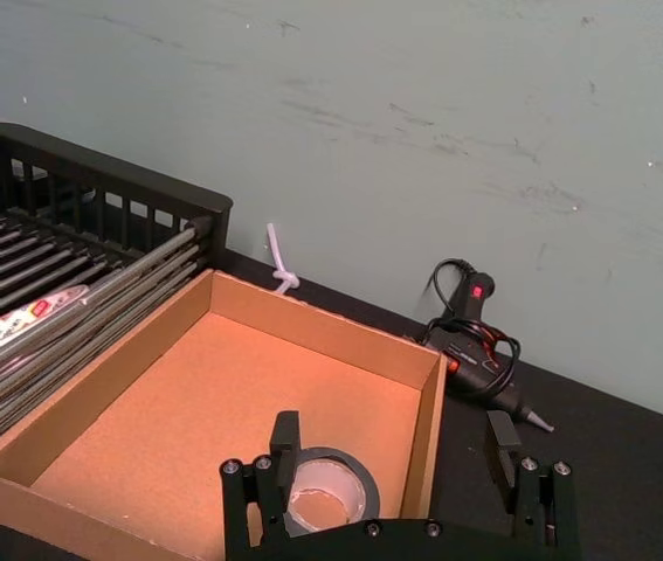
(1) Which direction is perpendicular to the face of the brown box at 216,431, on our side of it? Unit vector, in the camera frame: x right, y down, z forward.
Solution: [0.22, -0.84, -0.50]
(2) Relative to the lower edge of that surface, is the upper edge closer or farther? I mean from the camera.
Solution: Farther
